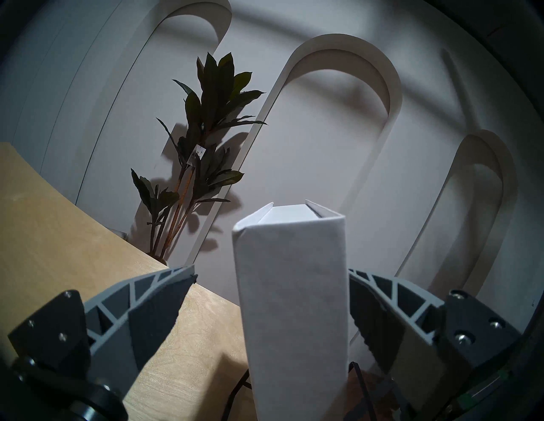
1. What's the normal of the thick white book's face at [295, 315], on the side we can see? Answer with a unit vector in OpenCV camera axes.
[-0.10, 0.07, -0.99]
